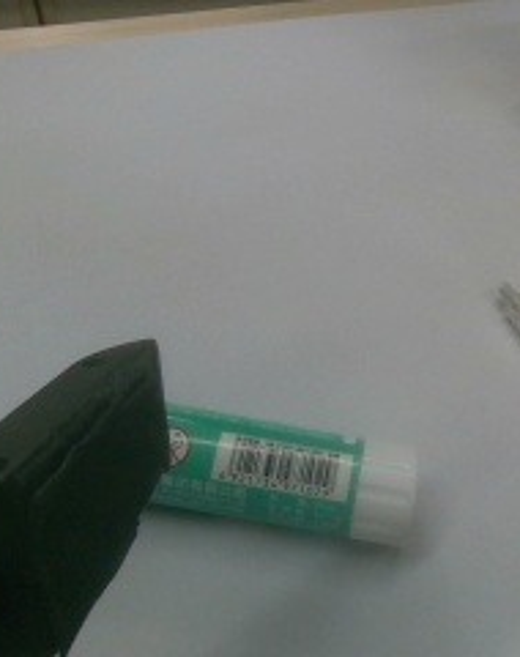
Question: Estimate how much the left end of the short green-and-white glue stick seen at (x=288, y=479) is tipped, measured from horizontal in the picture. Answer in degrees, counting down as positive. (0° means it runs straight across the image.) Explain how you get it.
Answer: Ends: left (x=154, y=456); right (x=418, y=500)
Result: -10

